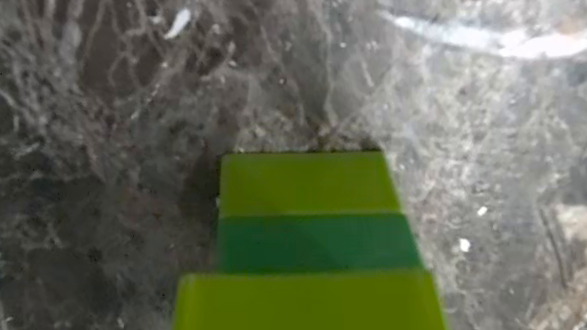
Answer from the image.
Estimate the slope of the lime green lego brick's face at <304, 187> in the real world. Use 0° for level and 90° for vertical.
88 deg
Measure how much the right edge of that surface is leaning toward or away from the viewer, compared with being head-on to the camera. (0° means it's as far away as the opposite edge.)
1 deg away
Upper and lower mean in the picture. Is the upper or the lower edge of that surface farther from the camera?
upper
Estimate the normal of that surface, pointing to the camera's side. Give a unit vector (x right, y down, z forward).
(0.00, -0.88, -0.48)
